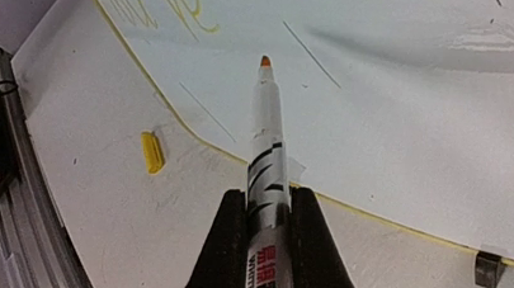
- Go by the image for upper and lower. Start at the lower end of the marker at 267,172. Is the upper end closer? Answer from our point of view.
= no
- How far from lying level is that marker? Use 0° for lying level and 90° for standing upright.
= 23 deg
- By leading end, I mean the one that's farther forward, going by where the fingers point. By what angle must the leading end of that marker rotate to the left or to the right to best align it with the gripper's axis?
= 0 deg
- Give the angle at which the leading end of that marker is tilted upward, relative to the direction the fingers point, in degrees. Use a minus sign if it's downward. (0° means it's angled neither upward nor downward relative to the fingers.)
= -4
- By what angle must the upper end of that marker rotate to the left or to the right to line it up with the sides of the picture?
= 0 deg
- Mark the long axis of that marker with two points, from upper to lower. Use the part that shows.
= 268,56 and 266,287
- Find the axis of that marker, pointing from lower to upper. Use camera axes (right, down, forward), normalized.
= (0.03, -0.69, 0.72)
